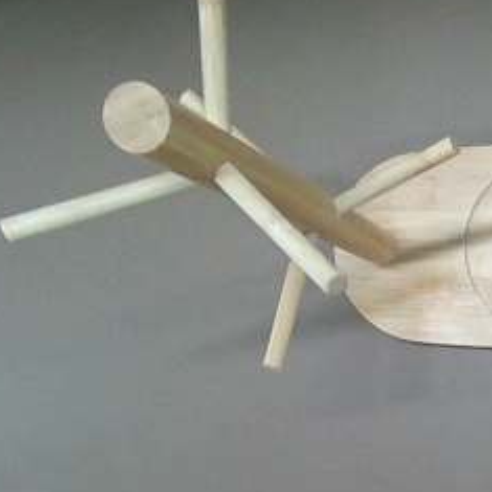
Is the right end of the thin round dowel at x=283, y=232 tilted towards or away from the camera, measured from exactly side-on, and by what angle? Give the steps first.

Ends: right x=341, y=290; left x=219, y=169
Axis, left to right (right, down, forward): (0.51, 0.54, -0.67)
Result: Towards by 41 degrees.

